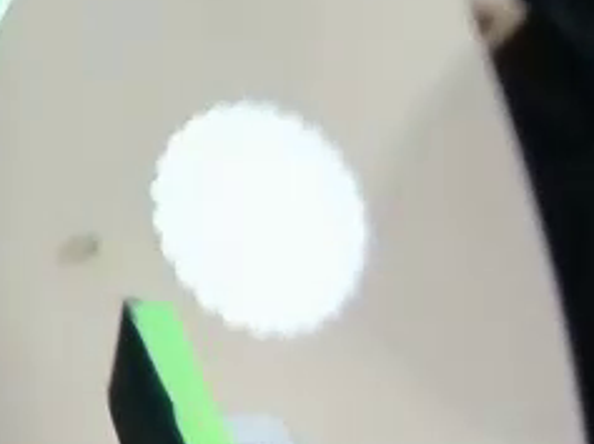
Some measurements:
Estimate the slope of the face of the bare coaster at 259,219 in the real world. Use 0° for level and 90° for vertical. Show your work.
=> Normal (right, down, forward): x=0.45, y=-0.37, z=-0.81
Up: x=0.46, y=-0.37, z=-0.81
Result: 0 degrees.
